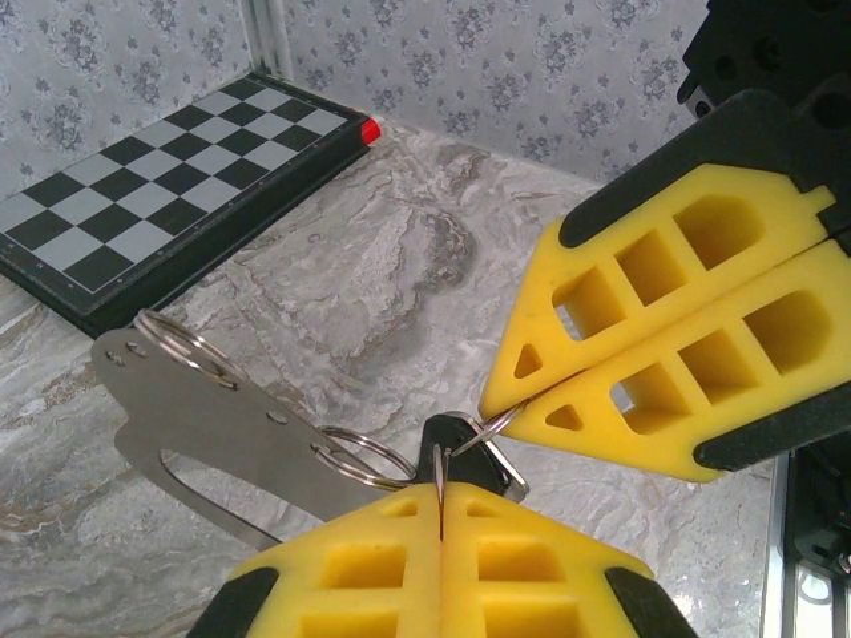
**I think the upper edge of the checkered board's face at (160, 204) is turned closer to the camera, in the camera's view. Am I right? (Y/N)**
N

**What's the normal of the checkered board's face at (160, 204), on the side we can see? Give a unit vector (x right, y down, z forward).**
x=0.05, y=-0.63, z=-0.77

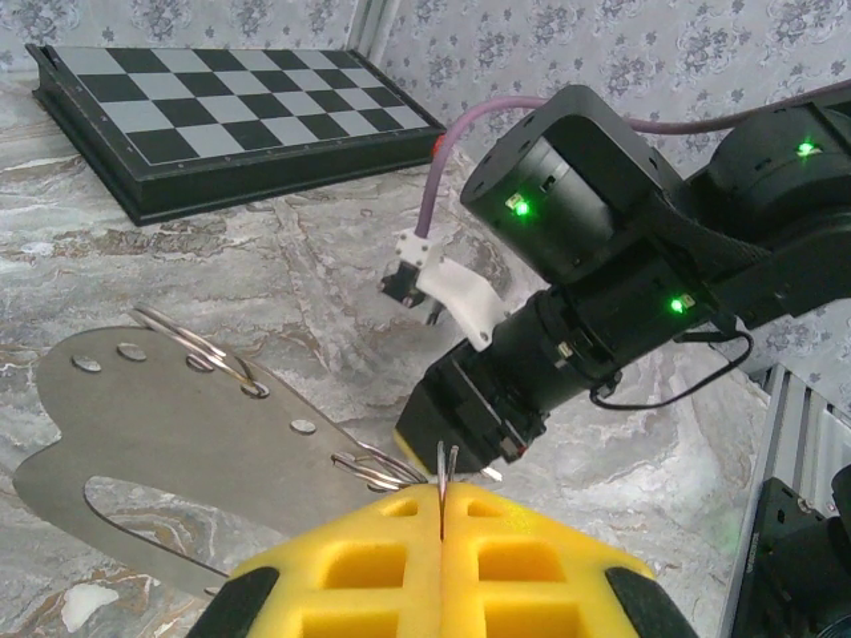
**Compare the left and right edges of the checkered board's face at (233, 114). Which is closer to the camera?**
left

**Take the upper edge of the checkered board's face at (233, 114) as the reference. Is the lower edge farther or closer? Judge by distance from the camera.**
closer

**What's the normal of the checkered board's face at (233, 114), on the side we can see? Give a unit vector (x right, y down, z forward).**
x=0.37, y=-0.63, z=-0.68

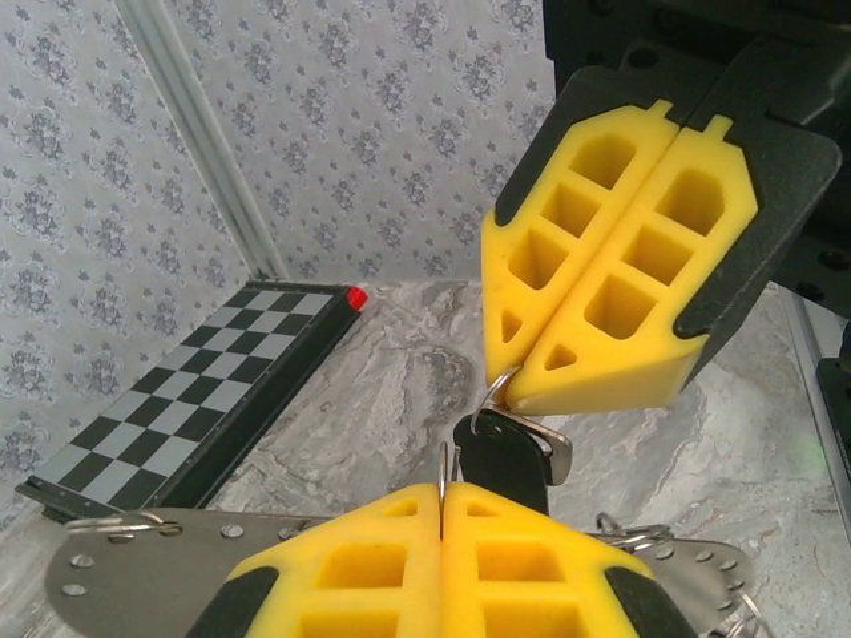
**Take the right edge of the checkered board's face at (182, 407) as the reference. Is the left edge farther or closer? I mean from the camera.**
farther

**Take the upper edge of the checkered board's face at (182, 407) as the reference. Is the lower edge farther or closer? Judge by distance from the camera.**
closer

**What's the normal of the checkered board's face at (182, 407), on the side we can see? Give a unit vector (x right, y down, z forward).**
x=-0.23, y=-0.79, z=-0.57

